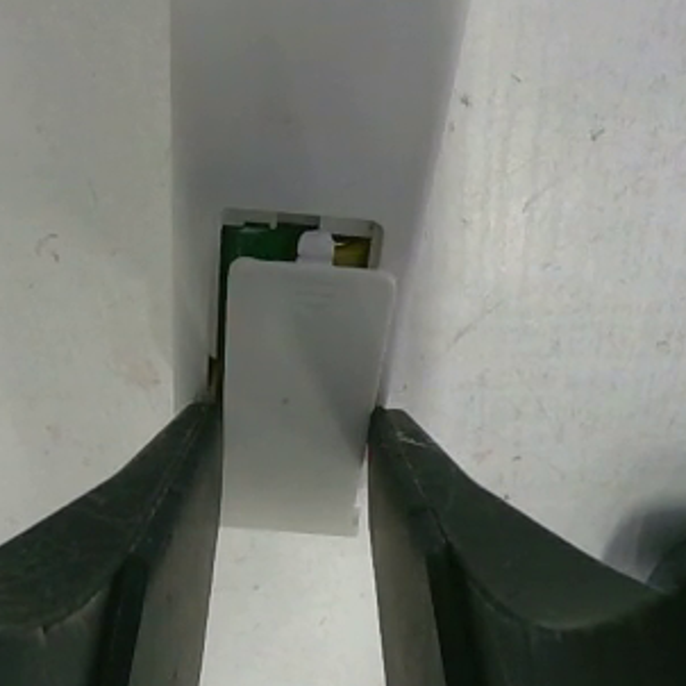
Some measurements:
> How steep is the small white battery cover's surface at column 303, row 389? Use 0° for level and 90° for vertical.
4°
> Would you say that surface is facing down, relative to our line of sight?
yes
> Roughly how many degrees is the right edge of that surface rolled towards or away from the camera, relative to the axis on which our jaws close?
0°
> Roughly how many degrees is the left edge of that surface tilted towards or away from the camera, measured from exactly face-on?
0°
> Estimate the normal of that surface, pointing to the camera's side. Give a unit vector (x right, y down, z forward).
[0.04, 0.62, -0.78]
